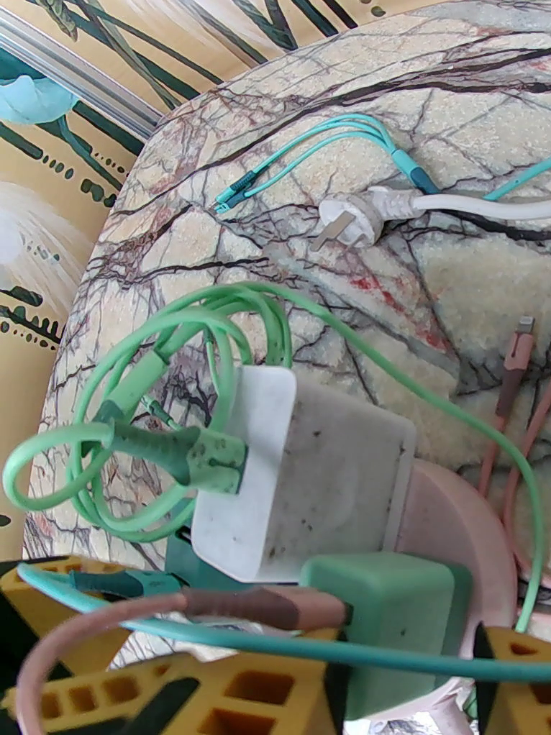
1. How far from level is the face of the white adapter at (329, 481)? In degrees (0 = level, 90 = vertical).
79°
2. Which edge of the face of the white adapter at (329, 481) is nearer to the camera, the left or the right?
left
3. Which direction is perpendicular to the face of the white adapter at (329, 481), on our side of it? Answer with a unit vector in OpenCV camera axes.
(0.54, -0.01, -0.84)
